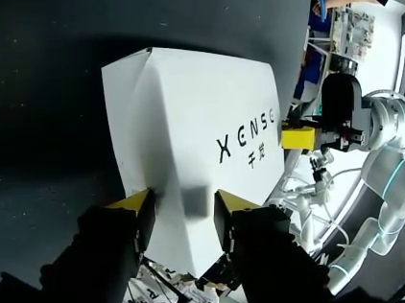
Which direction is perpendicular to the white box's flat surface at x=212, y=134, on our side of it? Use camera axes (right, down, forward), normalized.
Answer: x=0.79, y=0.05, z=-0.61
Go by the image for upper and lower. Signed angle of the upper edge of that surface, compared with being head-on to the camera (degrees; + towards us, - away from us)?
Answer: 0
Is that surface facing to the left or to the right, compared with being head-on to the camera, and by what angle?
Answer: 55° to the right.
